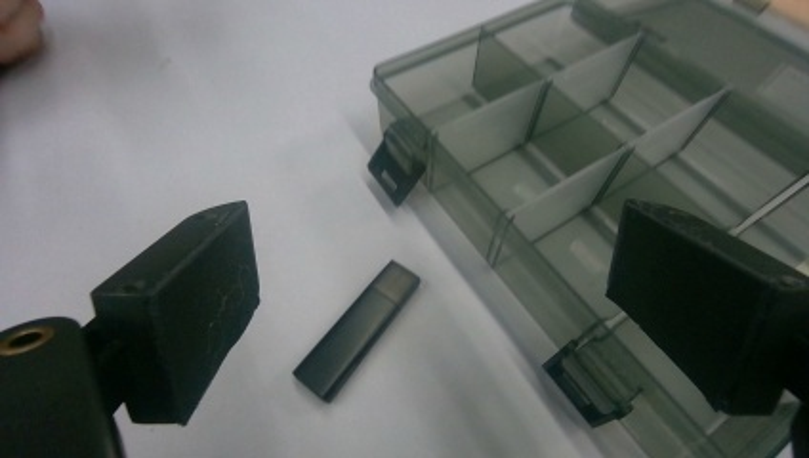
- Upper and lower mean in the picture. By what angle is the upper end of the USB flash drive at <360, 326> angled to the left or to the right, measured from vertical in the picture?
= 38° right
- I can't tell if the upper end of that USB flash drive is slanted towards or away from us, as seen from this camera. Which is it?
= Away
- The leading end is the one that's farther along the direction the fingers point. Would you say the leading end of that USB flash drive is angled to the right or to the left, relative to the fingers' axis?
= Right
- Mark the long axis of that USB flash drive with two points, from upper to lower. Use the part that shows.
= <406, 267> and <310, 390>
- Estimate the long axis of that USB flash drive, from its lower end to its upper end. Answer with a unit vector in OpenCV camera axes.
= (0.57, -0.69, 0.44)
